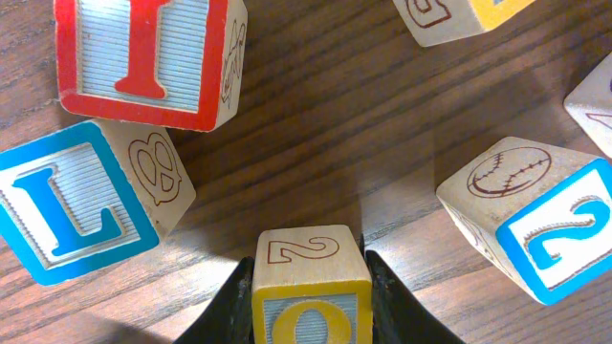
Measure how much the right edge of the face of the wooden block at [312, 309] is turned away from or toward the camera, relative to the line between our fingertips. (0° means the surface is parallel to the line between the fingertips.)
away from the camera by 3 degrees

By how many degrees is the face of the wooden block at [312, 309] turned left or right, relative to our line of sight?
right by 5 degrees

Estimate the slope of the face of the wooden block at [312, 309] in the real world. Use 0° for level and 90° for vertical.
6 degrees

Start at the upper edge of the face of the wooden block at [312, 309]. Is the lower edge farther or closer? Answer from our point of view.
farther

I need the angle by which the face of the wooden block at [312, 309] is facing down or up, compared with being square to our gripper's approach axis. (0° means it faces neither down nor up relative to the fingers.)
up by 15 degrees

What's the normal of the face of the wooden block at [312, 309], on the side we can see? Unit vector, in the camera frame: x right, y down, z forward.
x=0.06, y=0.17, z=-0.98

